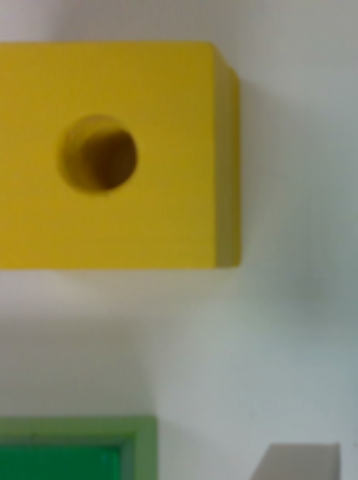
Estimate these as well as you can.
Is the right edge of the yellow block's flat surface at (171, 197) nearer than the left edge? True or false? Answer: True.
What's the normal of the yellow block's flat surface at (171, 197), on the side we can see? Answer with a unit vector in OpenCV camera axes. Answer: x=-0.23, y=-0.01, z=-0.97
